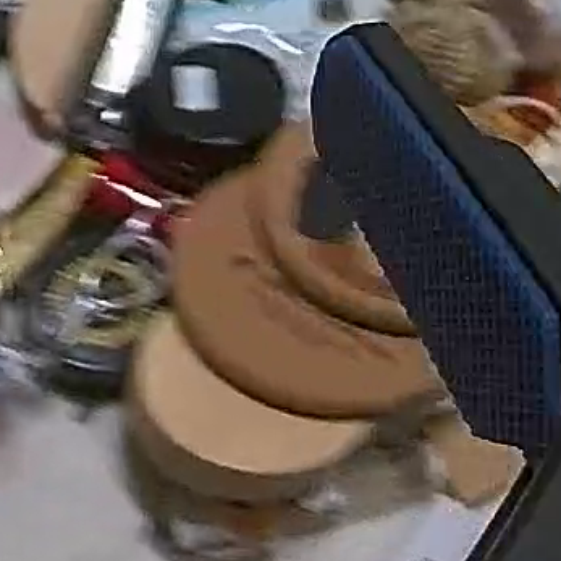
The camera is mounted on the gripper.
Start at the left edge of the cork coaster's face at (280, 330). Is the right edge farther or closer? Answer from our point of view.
farther
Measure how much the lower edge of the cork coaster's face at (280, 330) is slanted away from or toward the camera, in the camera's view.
toward by 35°
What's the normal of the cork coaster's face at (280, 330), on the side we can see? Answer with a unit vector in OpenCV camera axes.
(0.20, -0.60, -0.77)
